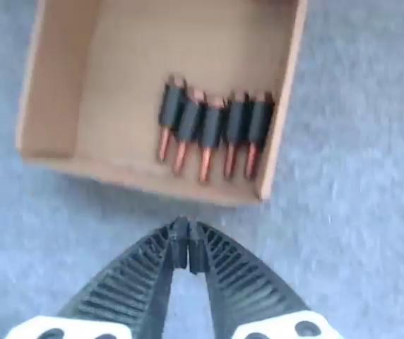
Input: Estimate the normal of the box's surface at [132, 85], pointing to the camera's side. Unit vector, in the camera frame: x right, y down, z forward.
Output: [-0.18, -0.01, -0.98]
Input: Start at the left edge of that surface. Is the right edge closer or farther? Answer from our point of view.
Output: closer
